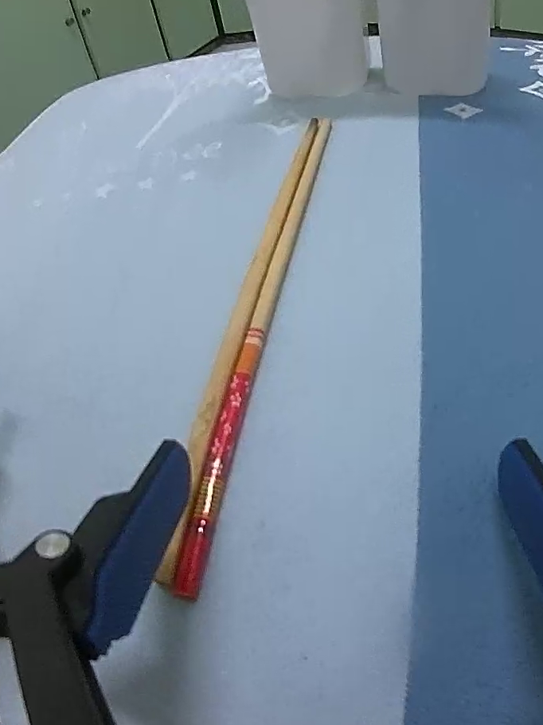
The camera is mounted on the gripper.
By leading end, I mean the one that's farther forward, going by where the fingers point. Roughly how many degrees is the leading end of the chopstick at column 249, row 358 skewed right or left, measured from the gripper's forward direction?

Right by 10 degrees.

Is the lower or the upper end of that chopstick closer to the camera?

Lower.

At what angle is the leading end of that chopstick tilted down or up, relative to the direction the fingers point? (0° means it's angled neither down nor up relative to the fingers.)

Up by 36 degrees.

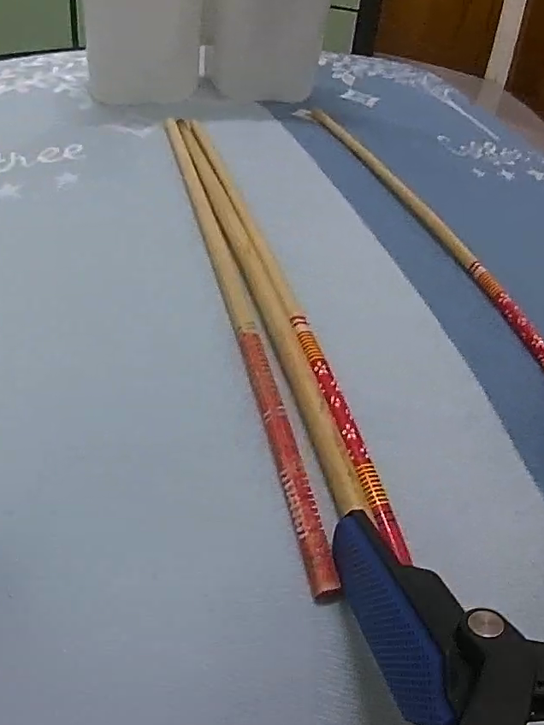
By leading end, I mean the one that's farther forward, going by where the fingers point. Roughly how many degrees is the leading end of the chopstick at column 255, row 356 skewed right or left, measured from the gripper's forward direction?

Left by 9 degrees.

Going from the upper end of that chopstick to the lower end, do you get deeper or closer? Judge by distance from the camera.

Closer.

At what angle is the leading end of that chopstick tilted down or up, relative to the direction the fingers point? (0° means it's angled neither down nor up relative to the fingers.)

Up by 36 degrees.

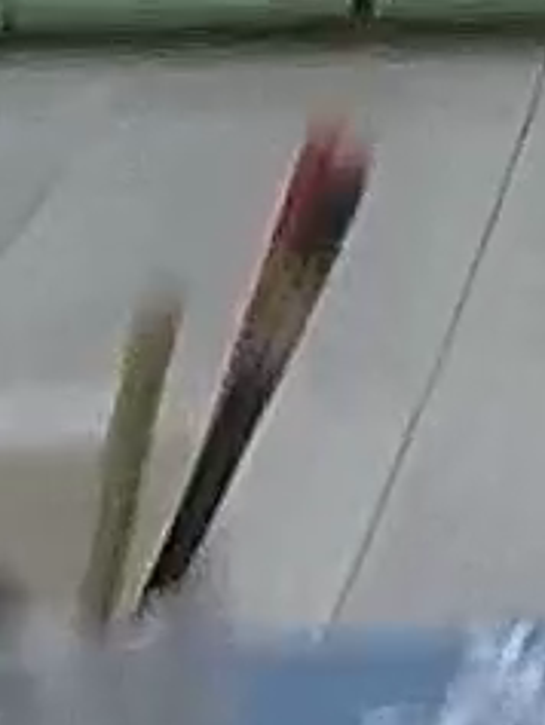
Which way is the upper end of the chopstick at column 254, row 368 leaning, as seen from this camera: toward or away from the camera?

Toward.

